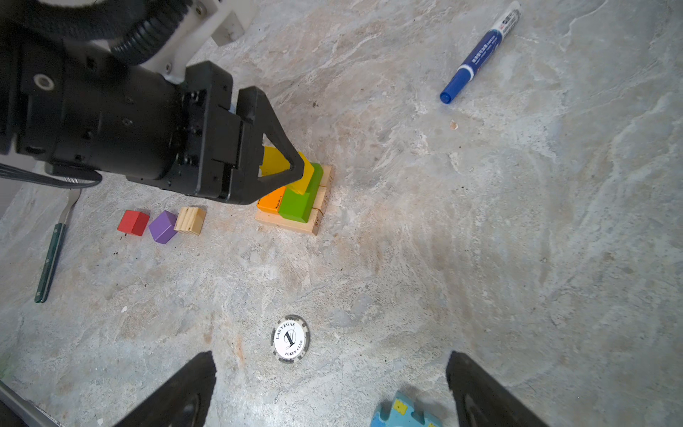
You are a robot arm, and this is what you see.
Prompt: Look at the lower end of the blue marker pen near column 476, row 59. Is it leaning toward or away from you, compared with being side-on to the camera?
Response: toward me

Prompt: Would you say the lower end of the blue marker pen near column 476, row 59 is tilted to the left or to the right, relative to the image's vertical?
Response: to the left

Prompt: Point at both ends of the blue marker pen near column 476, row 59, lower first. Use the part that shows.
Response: column 442, row 102 and column 520, row 3

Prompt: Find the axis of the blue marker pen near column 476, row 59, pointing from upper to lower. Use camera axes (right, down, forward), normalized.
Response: (-0.64, 0.76, -0.12)

